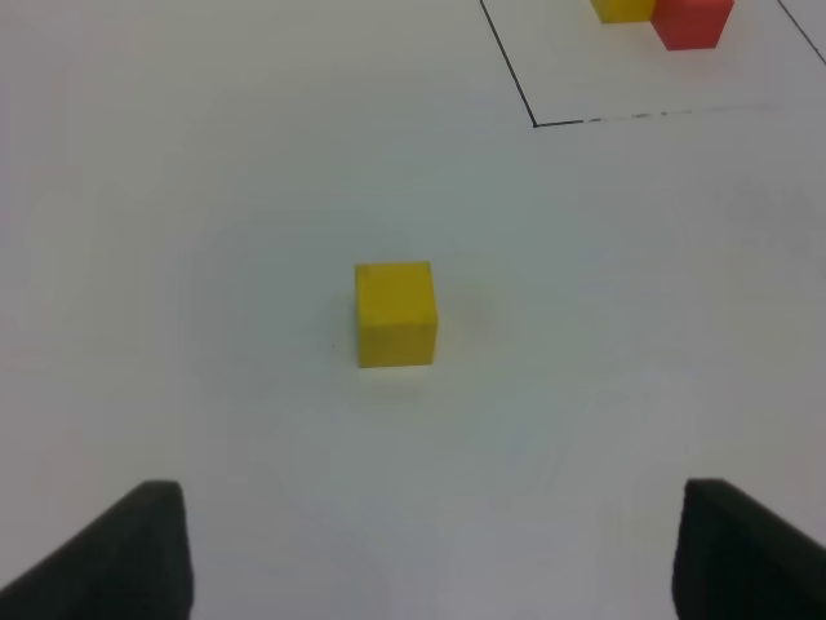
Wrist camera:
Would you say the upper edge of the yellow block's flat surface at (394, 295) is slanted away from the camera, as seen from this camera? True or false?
True
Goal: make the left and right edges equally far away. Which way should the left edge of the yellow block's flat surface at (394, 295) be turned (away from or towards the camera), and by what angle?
Turn it 1 degree away from the camera
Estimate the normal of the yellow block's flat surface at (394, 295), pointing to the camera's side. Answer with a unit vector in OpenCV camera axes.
(0.04, -0.58, -0.81)
